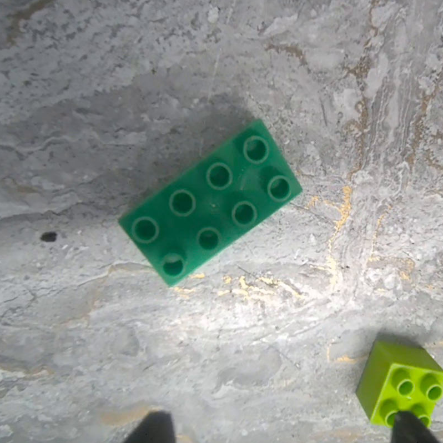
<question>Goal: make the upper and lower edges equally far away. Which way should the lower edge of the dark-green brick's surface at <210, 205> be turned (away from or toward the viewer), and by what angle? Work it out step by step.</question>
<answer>Normal (right, down, forward): (0.04, 0.21, -0.98)
Result: turn it toward the viewer by 10°</answer>
